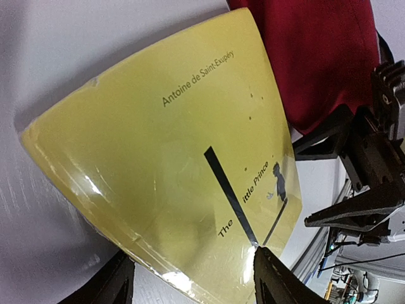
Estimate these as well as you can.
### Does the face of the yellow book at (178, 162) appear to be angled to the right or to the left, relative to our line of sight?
right

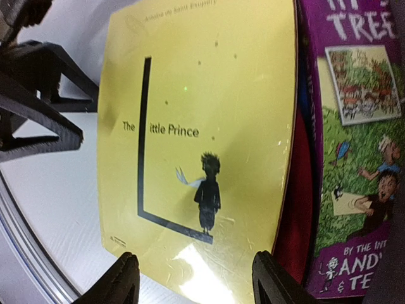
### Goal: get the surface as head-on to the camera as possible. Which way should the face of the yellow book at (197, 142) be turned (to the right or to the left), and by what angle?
turn it right by 28°

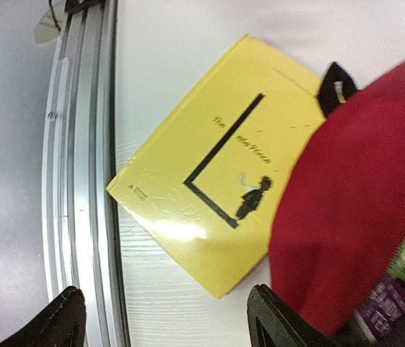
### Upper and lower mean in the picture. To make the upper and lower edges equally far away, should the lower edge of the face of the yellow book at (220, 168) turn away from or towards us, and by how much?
turn it away from us by 11°

